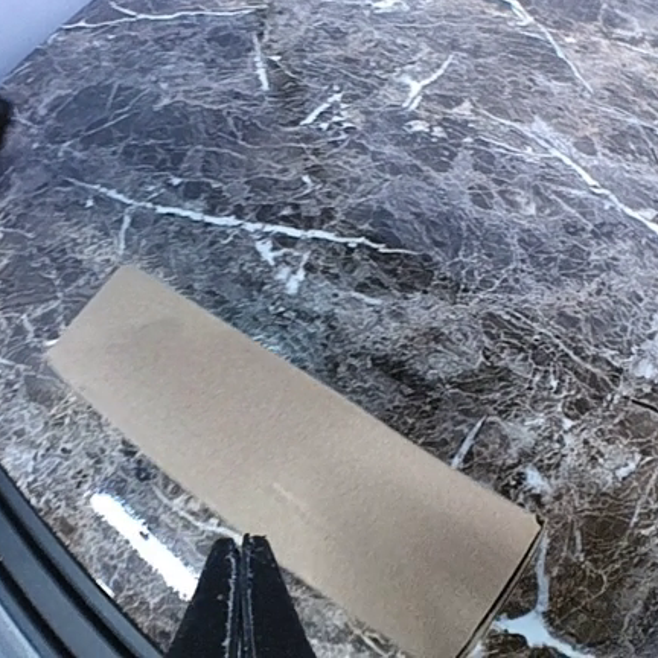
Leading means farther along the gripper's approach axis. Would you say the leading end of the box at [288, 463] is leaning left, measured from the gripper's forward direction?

yes

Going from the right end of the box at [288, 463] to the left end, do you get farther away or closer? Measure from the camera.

farther away

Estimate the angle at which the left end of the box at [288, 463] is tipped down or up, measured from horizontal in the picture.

37 degrees up

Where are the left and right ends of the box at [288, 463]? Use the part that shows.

[89, 301] and [498, 612]

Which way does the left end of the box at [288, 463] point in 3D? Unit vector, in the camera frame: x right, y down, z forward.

[-0.79, -0.48, 0.38]

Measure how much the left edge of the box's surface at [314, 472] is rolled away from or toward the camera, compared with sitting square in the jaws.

17 degrees away from the camera

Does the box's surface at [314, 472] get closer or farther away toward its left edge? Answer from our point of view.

farther away

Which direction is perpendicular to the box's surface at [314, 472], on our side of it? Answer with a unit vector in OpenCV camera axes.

[-0.16, -0.43, -0.89]

